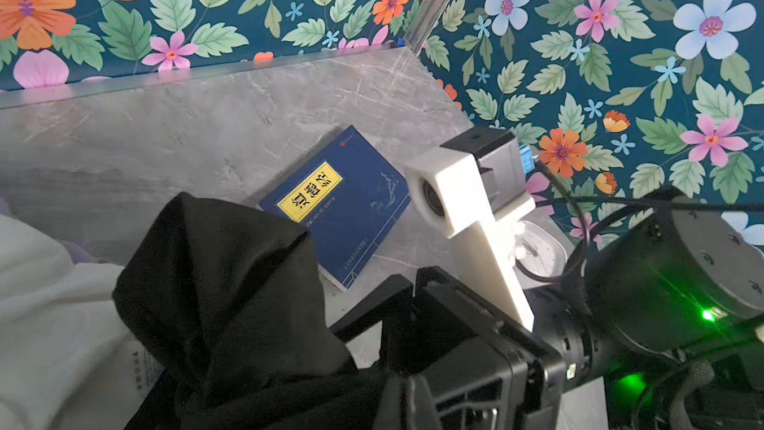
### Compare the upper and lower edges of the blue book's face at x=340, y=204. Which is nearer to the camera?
The lower edge.

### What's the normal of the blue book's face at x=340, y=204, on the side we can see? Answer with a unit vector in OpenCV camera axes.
(0.46, -0.47, -0.75)

